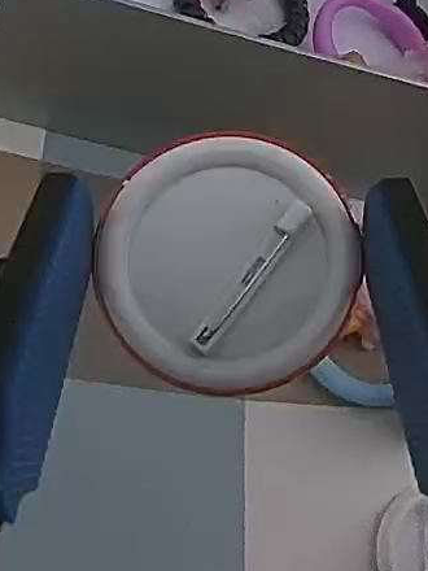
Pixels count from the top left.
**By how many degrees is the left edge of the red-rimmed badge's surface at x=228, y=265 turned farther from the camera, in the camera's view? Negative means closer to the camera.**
4

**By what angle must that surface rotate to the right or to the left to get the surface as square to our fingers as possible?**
turn it 7° to the right

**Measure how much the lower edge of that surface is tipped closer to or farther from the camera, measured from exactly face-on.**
2° closer to the camera

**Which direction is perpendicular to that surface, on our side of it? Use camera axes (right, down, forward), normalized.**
x=-0.09, y=-0.02, z=-1.00

